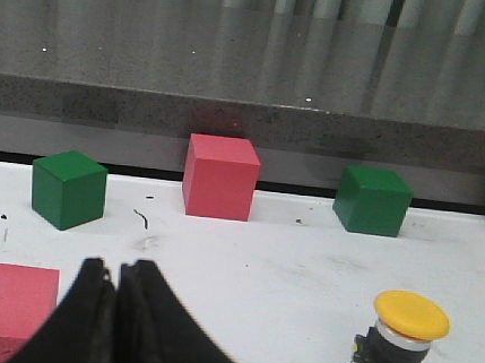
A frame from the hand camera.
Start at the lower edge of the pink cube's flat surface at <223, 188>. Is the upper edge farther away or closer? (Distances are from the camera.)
closer

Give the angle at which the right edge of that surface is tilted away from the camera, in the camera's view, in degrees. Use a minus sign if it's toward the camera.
6

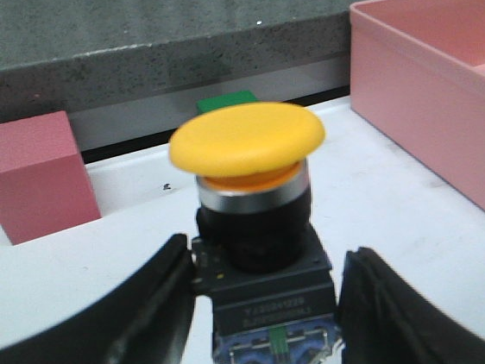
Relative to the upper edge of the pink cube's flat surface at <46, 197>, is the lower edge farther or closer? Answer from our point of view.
farther

